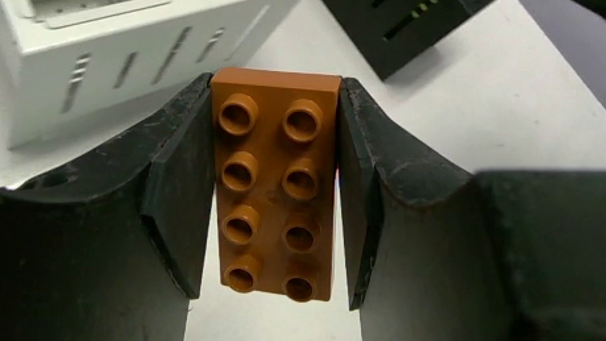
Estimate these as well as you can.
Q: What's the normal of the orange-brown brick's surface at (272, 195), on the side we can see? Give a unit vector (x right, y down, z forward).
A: [-0.14, 0.51, -0.85]
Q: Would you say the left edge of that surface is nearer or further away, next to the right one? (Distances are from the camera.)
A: further away
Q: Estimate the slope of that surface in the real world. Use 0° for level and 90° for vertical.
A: 61 deg
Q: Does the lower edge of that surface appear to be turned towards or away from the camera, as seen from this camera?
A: away from the camera
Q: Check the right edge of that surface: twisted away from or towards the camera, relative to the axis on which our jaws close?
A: towards the camera
